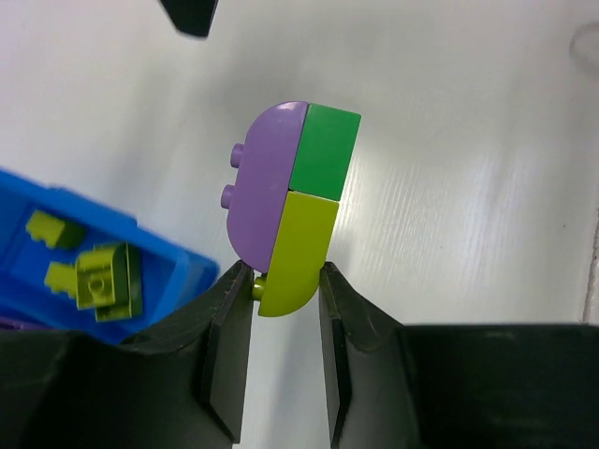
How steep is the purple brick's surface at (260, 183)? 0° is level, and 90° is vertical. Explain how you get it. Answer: Normal (right, down, forward): (-0.06, 0.06, -1.00)
Up: (-0.09, -0.16, -0.98)
Result: 13 degrees
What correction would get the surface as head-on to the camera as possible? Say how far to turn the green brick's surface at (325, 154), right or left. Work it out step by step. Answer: Normal (right, down, forward): (0.02, 0.08, -1.00)
Result: Turn it 5 degrees left
